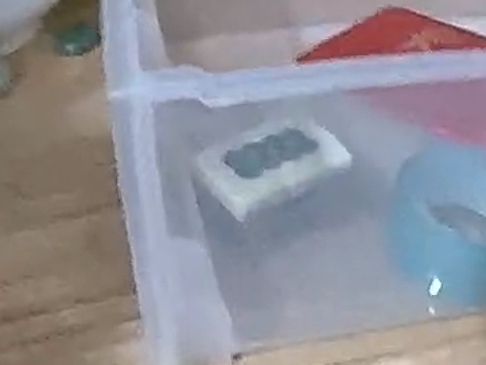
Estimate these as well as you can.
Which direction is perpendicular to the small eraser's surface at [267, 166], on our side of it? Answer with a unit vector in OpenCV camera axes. x=0.24, y=0.67, z=-0.70
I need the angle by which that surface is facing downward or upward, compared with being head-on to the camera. down by 43 degrees
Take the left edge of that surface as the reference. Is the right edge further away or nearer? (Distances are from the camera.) further away
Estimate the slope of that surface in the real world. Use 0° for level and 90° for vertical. 85 degrees
